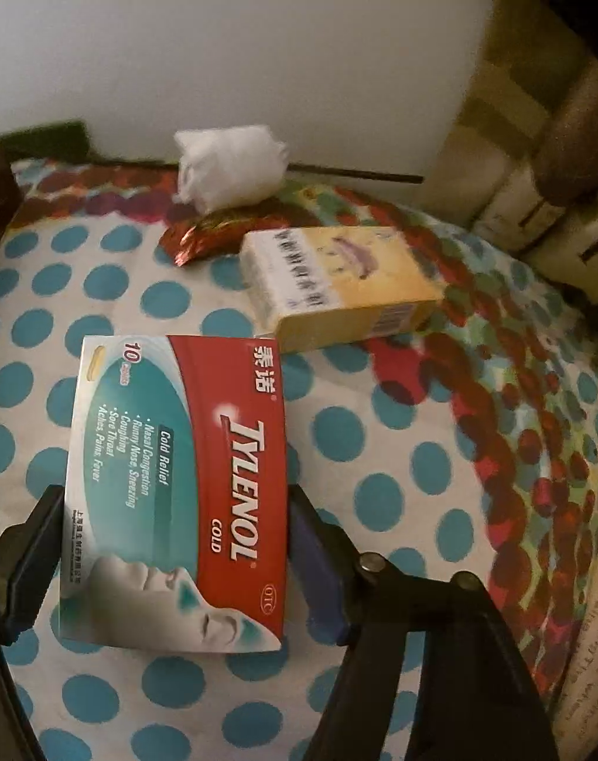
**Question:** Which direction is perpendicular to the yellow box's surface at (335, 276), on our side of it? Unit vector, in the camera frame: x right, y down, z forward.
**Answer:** (0.25, -0.42, -0.87)

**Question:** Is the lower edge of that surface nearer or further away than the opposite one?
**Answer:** Nearer

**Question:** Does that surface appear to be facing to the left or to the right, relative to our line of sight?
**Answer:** Right

